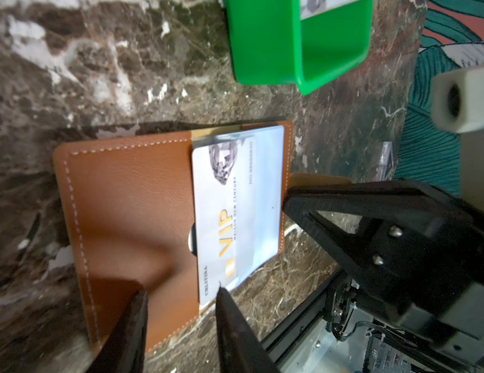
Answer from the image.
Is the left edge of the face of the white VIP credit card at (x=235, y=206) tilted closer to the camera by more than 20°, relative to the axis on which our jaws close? yep
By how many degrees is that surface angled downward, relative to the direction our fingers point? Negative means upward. -15
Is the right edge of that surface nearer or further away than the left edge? further away
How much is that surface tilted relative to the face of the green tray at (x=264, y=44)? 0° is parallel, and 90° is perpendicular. 74°
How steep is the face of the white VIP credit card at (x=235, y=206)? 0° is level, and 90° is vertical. 2°
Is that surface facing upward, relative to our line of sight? nope
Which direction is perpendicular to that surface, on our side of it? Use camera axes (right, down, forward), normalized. (0.81, 0.18, -0.56)
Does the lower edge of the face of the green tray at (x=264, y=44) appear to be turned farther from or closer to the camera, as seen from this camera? farther
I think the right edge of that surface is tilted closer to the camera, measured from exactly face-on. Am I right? yep
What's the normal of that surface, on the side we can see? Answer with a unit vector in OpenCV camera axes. (-0.77, 0.41, -0.49)
